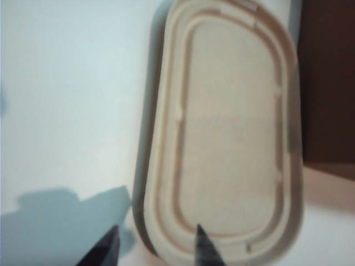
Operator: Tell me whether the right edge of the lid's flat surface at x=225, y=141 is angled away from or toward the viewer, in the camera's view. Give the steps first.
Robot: Normal (right, down, forward): [0.47, -0.09, -0.88]
Result: Away from the viewer.
